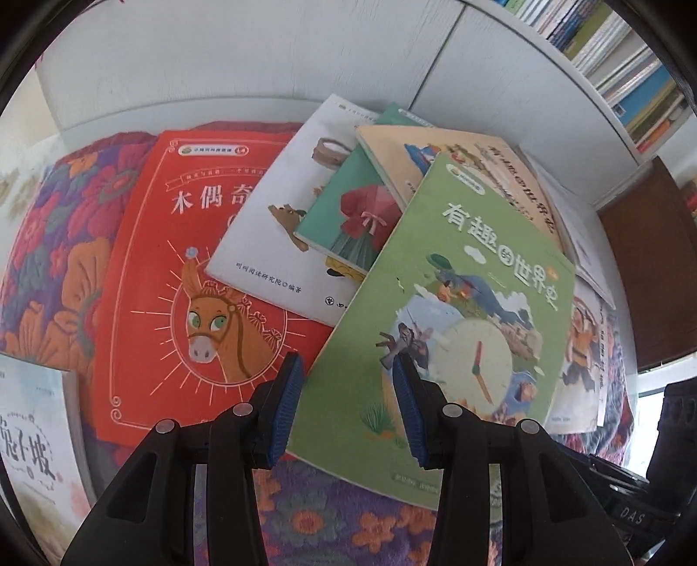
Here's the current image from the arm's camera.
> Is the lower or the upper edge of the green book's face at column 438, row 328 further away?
upper
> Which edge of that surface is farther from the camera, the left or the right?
right
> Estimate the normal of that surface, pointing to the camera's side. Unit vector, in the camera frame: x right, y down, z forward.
x=0.19, y=-0.30, z=-0.93
